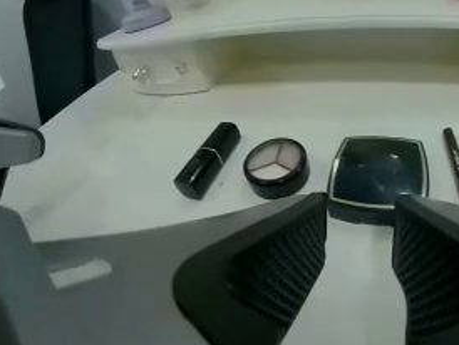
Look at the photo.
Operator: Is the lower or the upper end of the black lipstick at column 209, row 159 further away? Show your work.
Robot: Ends: upper column 235, row 125; lower column 183, row 195
Axis, lower to upper (right, down, forward): (0.47, -0.74, 0.48)
Result: upper
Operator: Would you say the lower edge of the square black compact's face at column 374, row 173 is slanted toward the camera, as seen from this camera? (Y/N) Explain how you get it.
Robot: Normal (right, down, forward): (-0.35, -0.65, -0.68)
Result: Y
